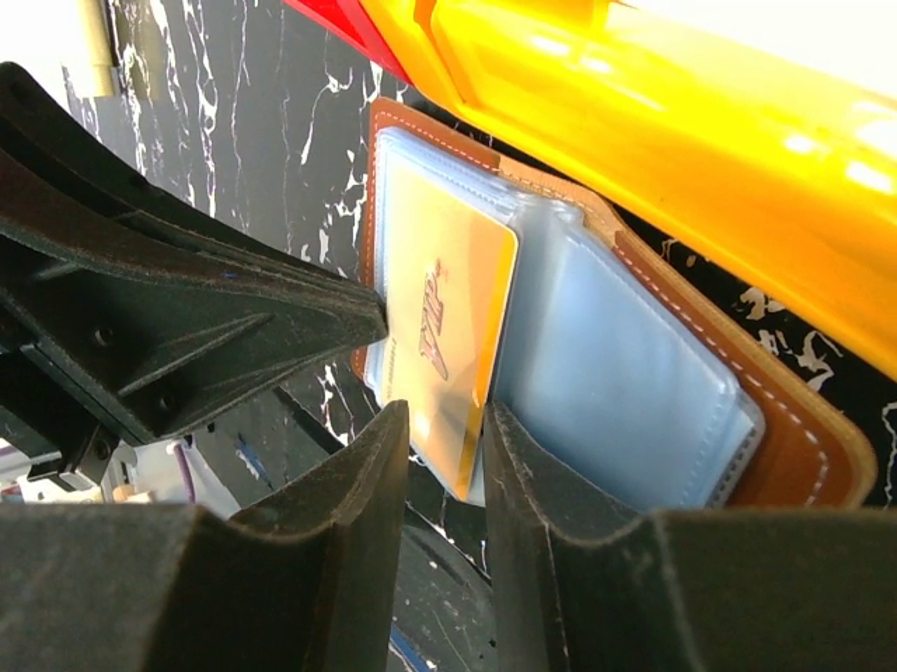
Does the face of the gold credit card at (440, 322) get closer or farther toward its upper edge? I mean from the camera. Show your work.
Normal (right, down, forward): [-0.81, 0.23, -0.54]
Result: closer
